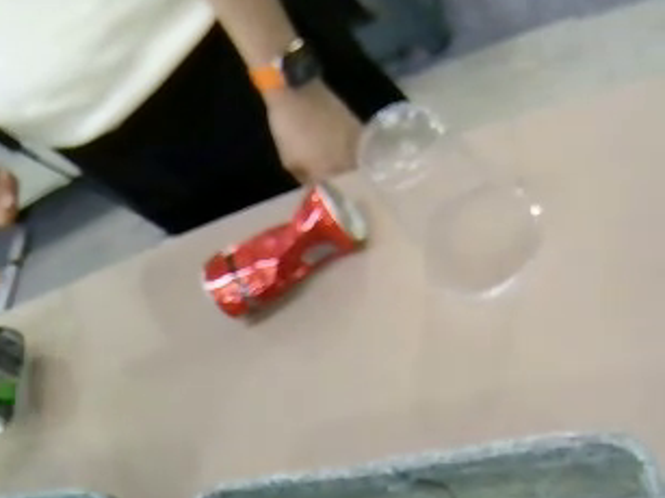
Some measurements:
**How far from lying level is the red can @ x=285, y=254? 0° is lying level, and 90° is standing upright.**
2 degrees

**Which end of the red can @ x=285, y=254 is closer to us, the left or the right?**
Right

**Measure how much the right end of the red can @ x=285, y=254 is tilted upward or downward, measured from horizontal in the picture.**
33 degrees up

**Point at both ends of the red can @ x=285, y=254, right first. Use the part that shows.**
x=356, y=208 and x=213, y=300

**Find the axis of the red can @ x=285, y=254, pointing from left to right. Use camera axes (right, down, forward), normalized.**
(0.82, -0.52, -0.25)

